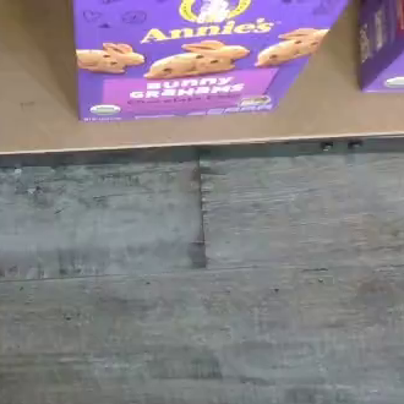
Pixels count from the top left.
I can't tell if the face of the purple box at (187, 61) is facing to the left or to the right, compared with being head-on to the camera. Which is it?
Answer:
Right
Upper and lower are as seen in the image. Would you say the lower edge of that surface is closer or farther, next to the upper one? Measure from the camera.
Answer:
Farther
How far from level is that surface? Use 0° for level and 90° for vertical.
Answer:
89 deg
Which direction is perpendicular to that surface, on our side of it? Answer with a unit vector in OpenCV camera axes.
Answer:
x=0.07, y=0.98, z=-0.20
